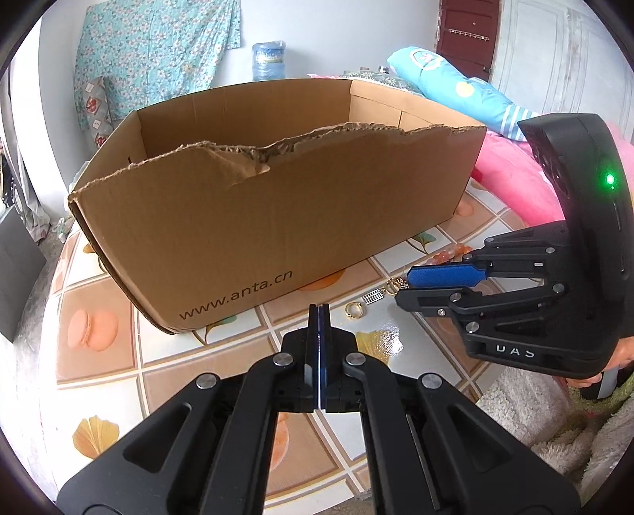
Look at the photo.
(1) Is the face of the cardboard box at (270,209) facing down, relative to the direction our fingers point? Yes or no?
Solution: yes
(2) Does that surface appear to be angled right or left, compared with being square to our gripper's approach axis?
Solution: right
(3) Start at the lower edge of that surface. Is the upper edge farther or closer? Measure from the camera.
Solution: closer
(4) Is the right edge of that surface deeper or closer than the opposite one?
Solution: deeper
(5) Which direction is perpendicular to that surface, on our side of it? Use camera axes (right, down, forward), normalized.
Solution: x=0.51, y=0.68, z=-0.54
